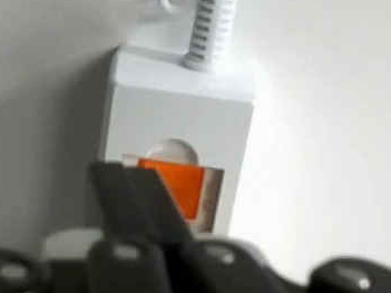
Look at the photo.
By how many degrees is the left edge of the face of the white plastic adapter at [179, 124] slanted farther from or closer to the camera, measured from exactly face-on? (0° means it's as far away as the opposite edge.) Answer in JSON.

{"direction": "closer", "degrees": 1}

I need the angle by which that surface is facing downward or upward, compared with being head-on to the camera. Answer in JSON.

{"direction": "down", "degrees": 25}

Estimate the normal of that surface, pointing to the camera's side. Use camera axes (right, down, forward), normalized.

(0.03, 0.45, -0.89)

